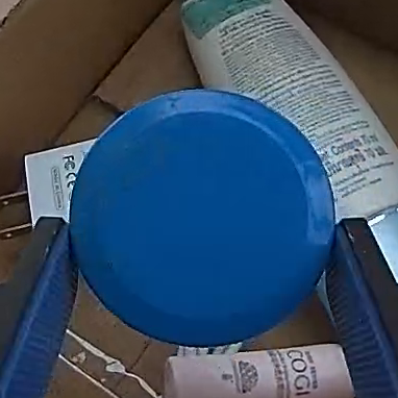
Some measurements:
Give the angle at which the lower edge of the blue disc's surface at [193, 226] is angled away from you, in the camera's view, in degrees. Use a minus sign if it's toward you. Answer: 3
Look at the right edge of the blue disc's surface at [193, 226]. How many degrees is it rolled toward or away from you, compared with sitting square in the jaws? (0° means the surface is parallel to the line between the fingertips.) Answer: 2 deg toward
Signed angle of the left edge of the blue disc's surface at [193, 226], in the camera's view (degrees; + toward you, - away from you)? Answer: -2
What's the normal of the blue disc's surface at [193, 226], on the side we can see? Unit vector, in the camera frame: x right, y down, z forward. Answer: x=-0.03, y=0.01, z=-1.00
